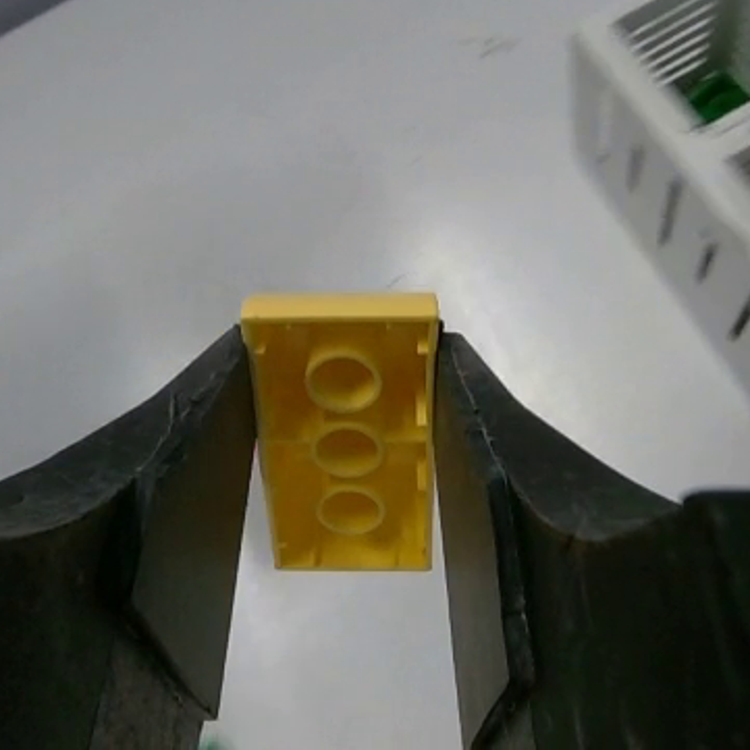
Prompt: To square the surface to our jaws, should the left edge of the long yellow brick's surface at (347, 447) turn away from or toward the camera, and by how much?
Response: Turn it 1° toward the camera.

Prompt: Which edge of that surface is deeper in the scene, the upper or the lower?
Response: Lower.

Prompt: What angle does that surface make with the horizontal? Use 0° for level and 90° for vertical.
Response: 54°.

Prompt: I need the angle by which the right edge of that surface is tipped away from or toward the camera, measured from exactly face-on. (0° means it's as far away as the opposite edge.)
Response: 4° toward.

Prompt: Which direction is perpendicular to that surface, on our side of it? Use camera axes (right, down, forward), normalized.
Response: [-0.02, 0.61, -0.79]

